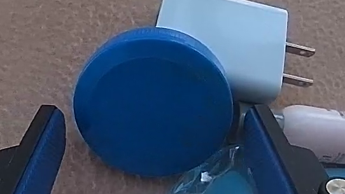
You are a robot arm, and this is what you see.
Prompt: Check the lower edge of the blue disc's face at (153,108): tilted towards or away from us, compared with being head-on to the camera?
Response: away from us

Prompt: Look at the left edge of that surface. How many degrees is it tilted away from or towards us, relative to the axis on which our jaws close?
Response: 2 degrees away from us

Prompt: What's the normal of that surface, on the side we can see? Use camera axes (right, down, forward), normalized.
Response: [0.02, 0.42, -0.91]

